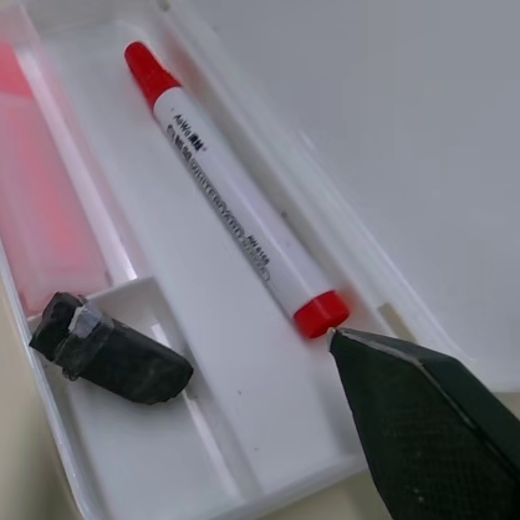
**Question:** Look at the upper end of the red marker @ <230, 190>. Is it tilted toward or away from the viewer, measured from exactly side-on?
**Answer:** away

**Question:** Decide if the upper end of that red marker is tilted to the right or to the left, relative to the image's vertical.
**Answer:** left

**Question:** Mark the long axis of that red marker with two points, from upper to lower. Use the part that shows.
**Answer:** <129, 45> and <328, 331>

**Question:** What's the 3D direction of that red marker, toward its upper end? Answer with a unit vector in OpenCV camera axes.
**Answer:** (-0.51, -0.79, 0.34)

